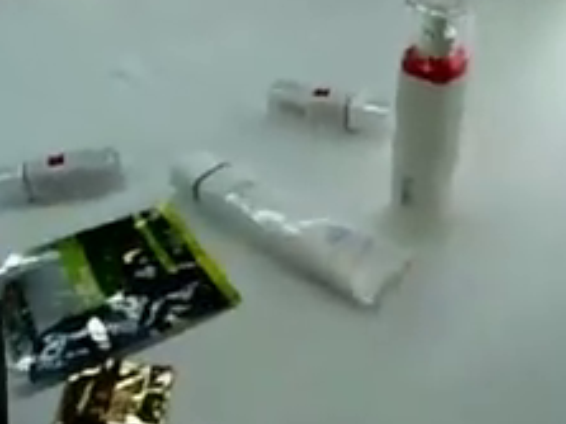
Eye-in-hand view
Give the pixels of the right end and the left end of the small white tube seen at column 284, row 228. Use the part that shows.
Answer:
column 394, row 289 and column 176, row 161
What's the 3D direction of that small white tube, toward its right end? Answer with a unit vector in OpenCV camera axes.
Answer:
[0.78, 0.45, -0.43]
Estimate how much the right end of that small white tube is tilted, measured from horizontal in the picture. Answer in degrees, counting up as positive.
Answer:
-30
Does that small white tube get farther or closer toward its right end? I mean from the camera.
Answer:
Closer.
